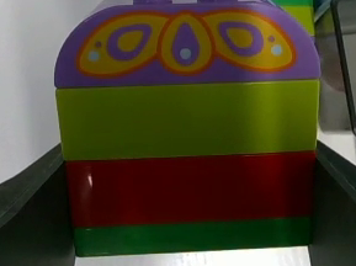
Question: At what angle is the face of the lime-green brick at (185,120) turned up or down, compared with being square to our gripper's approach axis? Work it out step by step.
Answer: Normal (right, down, forward): [0.02, 0.41, -0.91]
Fingers: [0.02, -0.82, 0.57]
Result: Up by 31°.

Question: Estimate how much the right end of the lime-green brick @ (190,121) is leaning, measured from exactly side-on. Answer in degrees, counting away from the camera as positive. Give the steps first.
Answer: Ends: right (320,113); left (58,129)
Axis, left to right (right, down, forward): [1.00, -0.06, 0.00]
Result: 2

